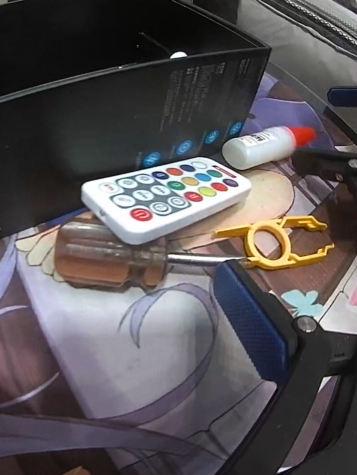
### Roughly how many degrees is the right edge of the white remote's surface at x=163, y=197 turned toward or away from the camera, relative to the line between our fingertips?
away from the camera by 7 degrees

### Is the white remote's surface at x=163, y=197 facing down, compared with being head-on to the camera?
no

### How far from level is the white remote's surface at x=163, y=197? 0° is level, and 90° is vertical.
19 degrees

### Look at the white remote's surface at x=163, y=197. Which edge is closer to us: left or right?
the left edge

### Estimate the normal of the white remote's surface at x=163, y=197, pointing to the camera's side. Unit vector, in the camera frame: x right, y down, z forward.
(0.30, -0.72, -0.63)

